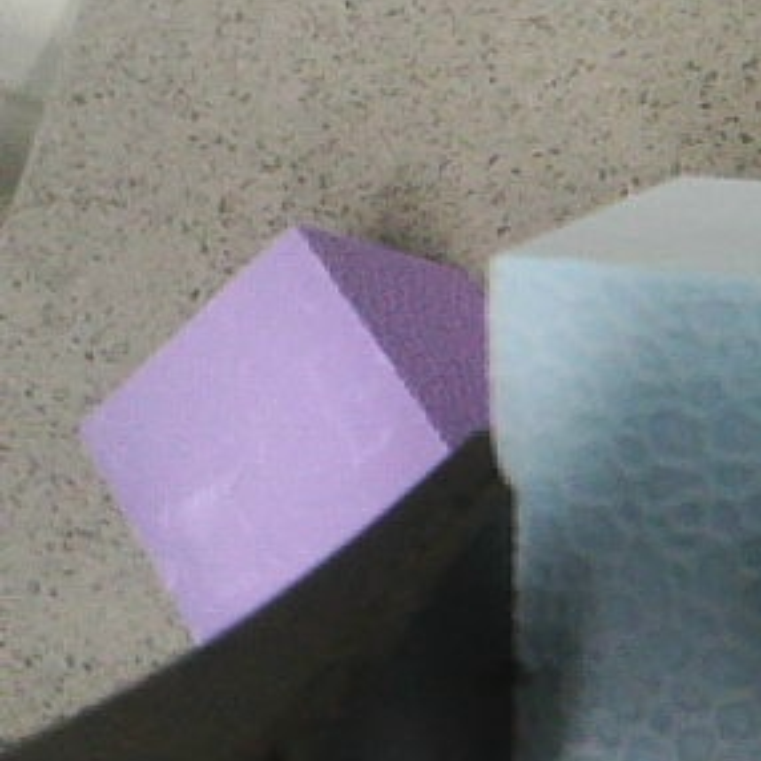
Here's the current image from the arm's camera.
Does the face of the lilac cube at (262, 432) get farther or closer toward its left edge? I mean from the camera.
Farther.
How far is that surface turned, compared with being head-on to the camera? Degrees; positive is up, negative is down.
6
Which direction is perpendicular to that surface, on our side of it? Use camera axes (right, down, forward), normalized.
x=-0.56, y=-0.11, z=-0.82
